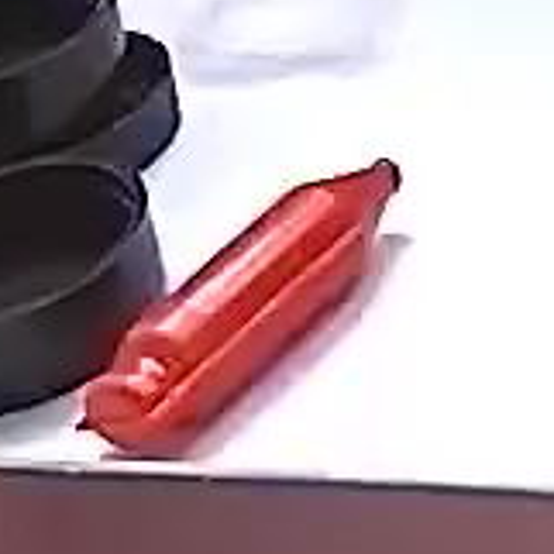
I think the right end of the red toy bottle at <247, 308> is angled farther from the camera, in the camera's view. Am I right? yes
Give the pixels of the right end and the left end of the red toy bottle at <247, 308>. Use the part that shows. <399, 171> and <97, 448>
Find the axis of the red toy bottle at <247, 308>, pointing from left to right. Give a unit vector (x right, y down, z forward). (0.63, -0.55, 0.55)
